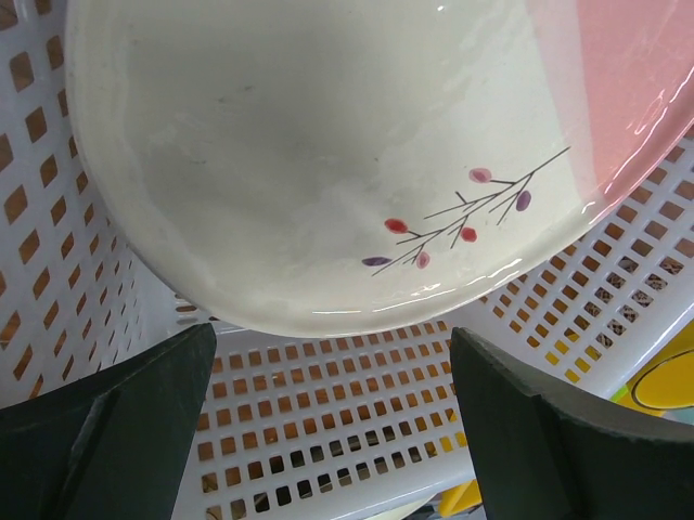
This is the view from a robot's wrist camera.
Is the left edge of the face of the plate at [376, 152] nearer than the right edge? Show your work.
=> Normal (right, down, forward): [0.33, 0.72, -0.61]
Result: yes
